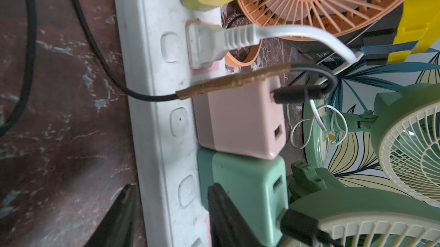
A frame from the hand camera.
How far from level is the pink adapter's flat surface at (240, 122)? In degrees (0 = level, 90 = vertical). 84 degrees.
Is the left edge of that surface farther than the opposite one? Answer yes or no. Yes.
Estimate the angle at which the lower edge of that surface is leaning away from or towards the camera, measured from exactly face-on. Away by 21 degrees.
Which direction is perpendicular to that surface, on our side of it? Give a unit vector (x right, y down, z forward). [-0.45, 0.33, -0.83]
